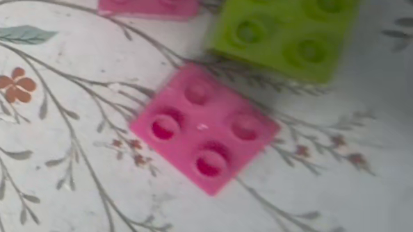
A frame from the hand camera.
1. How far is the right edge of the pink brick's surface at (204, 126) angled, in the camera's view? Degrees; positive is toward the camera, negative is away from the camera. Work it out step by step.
Normal (right, down, forward): x=0.14, y=0.04, z=-0.99
Result: -8
